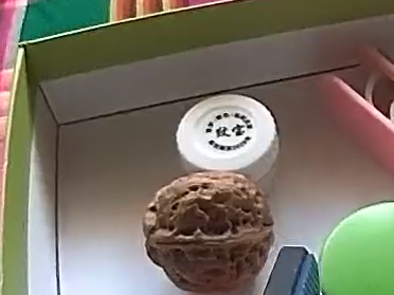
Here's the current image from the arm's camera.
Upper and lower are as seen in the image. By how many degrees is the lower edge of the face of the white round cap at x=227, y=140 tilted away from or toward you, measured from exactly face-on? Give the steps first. Normal (right, down, forward): [-0.16, -0.61, -0.77]
Result: toward me by 39 degrees
